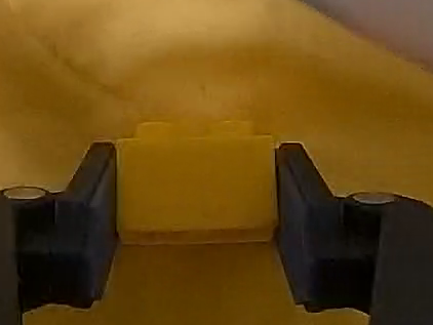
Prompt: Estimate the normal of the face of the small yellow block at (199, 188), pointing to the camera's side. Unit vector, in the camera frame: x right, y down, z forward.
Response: x=0.04, y=-0.28, z=-0.96

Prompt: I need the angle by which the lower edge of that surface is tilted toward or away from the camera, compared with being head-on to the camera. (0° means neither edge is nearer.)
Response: Toward the camera by 14°

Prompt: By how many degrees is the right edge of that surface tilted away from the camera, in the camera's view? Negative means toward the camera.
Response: 1

